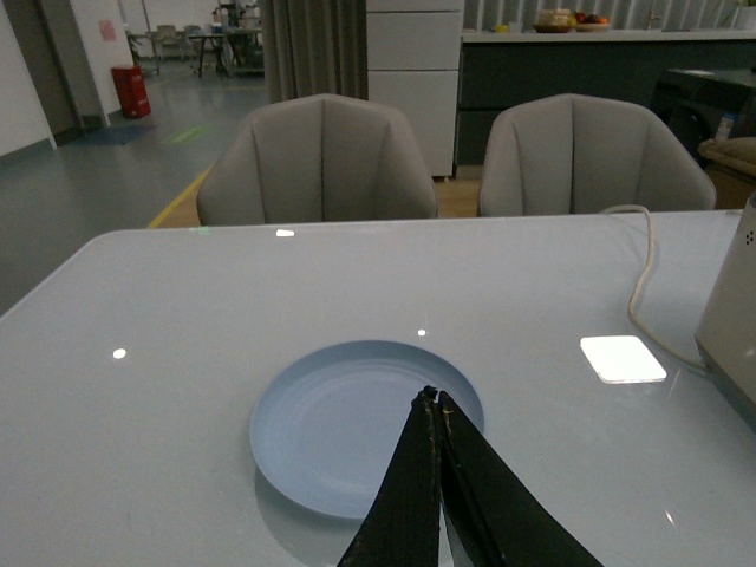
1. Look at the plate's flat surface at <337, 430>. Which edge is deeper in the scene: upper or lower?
Upper.
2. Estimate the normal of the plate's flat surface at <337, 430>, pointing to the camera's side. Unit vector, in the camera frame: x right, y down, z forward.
[0.00, -0.86, -0.50]
